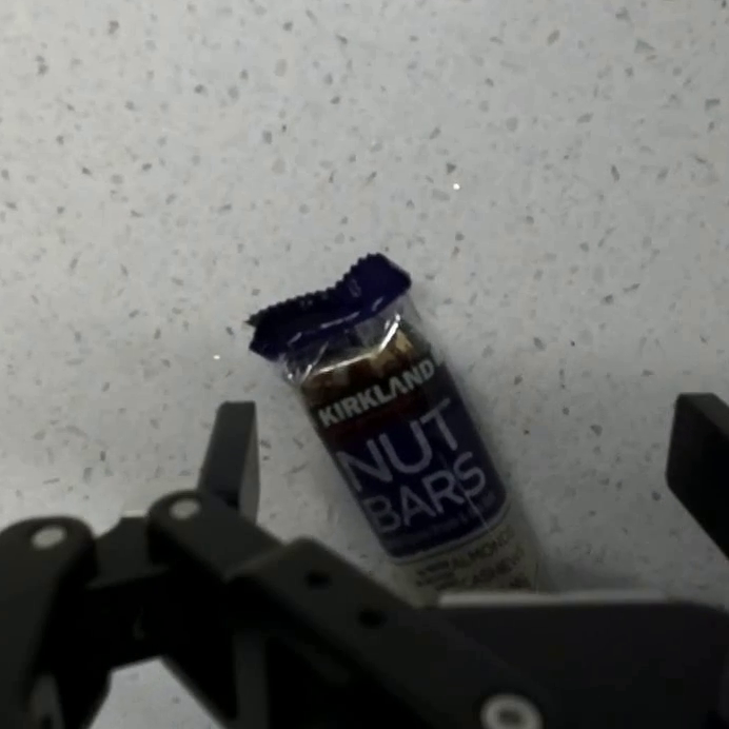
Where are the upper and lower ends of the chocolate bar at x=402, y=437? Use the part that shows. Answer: x=321, y=277 and x=490, y=609
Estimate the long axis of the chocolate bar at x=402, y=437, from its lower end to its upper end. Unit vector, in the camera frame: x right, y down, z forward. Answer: [-0.45, -0.88, -0.16]
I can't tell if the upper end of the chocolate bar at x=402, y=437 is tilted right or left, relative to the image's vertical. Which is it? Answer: Left.
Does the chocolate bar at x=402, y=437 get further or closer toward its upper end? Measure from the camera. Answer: Closer.
